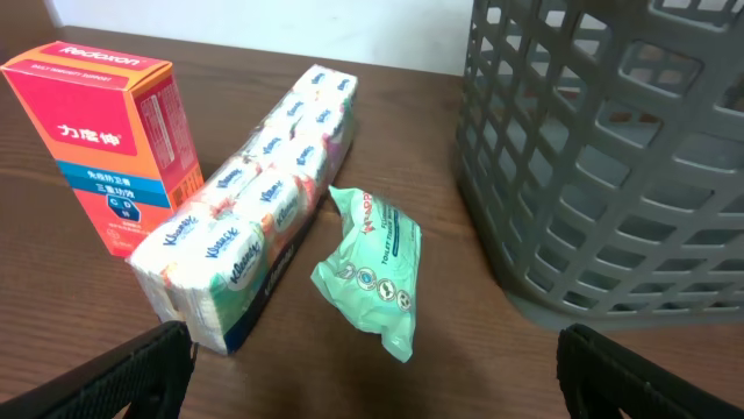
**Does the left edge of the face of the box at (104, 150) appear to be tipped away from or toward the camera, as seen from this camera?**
away

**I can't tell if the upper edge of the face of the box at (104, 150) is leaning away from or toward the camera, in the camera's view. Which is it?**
toward

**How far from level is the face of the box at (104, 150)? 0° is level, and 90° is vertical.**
88 degrees

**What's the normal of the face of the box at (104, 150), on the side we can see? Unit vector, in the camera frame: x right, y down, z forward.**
[-0.14, 0.68, -0.71]

